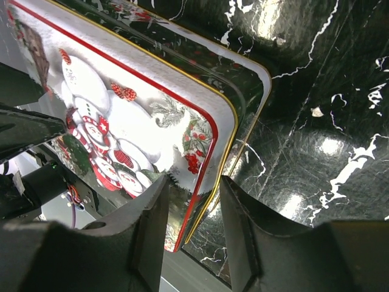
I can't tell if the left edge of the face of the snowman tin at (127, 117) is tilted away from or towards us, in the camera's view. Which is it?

Away from us

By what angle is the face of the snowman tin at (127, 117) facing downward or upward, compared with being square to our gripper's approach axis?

13 degrees upward

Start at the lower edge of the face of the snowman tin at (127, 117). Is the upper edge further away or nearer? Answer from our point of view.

Nearer

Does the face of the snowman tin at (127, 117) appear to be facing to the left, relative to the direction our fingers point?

Yep

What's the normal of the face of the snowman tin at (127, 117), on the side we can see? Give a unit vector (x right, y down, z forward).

(-0.56, 0.49, -0.67)

